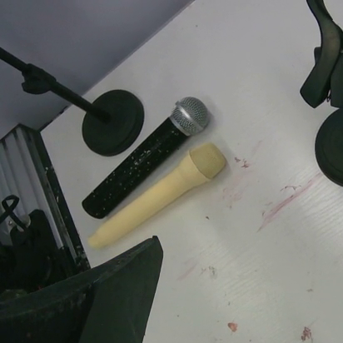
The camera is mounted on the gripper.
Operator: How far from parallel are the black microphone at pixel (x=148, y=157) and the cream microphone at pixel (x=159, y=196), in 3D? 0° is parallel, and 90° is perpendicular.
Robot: 9°.
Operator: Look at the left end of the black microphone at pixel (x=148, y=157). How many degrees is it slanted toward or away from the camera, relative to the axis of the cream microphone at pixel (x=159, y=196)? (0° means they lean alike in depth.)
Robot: 7° toward the camera.
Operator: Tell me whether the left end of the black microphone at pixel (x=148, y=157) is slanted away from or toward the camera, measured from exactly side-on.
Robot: Away from the camera.
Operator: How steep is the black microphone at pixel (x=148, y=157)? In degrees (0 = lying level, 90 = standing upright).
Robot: 3°.
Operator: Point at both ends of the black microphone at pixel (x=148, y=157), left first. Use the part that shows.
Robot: (x=89, y=214) and (x=203, y=104)
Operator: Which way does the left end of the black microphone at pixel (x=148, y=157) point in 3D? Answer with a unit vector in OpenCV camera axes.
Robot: x=-0.69, y=0.66, z=0.29
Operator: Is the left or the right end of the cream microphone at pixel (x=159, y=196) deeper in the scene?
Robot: The left end.
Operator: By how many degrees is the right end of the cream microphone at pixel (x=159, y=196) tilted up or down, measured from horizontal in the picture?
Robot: 36° up.
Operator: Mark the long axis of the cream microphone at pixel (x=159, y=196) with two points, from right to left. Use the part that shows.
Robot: (x=220, y=151) and (x=91, y=246)
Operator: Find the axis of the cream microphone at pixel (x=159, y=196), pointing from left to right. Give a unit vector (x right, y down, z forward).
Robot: x=0.73, y=-0.56, z=-0.40
